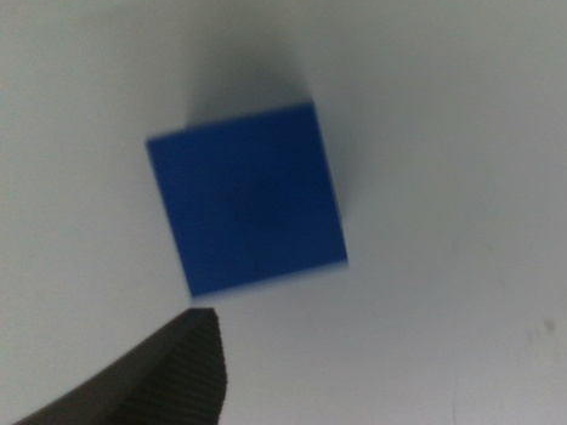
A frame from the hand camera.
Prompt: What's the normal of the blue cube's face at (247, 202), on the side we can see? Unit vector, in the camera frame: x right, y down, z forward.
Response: [-0.05, 0.17, -0.98]

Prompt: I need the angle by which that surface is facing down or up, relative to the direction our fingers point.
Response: up by 12 deg

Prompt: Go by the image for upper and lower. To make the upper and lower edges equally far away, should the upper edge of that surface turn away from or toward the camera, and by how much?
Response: turn it away from the camera by 9 deg

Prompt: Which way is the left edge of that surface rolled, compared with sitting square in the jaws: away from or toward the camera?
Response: toward

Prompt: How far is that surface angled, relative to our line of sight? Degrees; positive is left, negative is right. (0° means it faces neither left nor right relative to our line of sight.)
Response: 6

